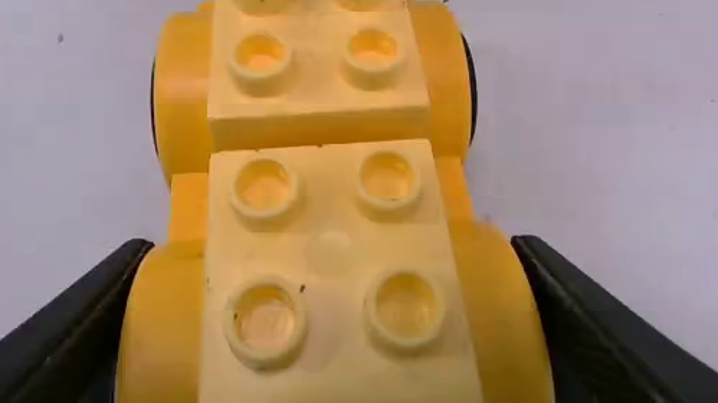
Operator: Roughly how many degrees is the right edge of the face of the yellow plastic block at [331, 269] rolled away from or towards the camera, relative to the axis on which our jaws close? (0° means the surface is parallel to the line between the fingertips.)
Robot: 3 deg away
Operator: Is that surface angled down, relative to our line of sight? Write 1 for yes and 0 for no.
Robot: 0
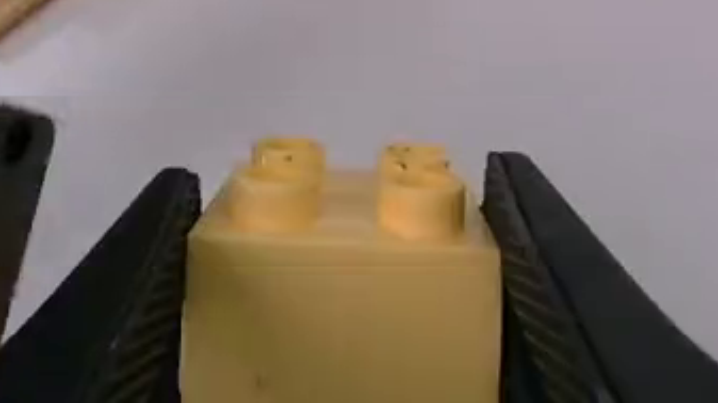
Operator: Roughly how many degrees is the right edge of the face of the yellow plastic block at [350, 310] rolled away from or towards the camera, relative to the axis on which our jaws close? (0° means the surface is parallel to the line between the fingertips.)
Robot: 2 deg away
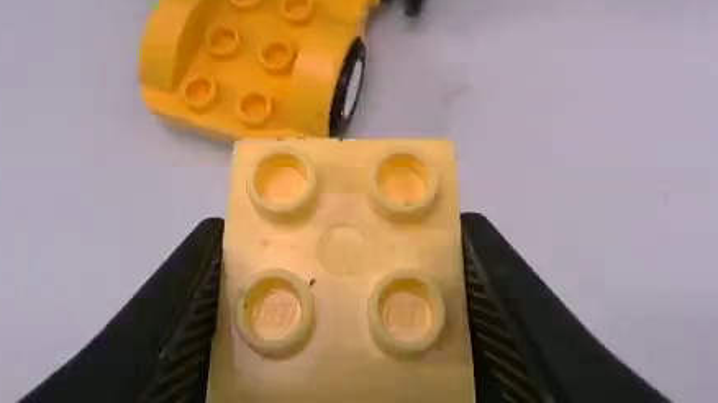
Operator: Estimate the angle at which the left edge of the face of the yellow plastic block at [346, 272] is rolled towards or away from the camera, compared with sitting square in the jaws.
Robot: 0 deg
